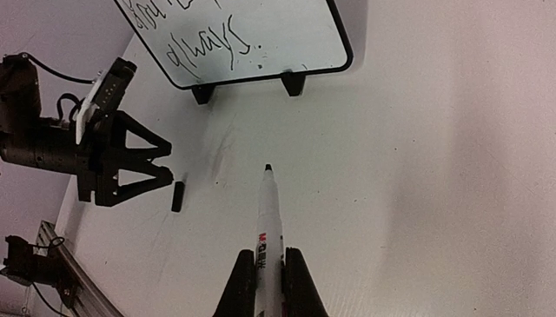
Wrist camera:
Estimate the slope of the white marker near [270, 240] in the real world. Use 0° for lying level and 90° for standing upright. 31°
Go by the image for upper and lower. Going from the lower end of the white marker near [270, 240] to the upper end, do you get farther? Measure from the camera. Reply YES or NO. YES
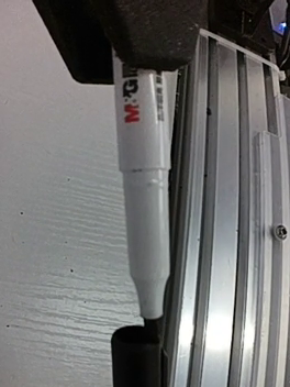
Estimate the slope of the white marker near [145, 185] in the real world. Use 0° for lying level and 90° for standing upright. 23°
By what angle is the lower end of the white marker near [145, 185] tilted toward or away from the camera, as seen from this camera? away by 4°
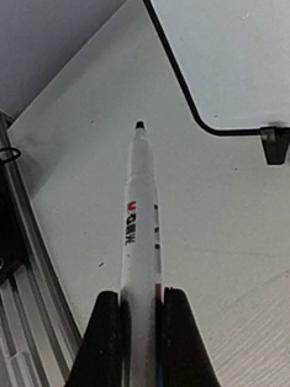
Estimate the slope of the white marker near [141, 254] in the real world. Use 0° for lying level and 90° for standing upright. 18°
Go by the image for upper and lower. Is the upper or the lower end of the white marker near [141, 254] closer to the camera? lower
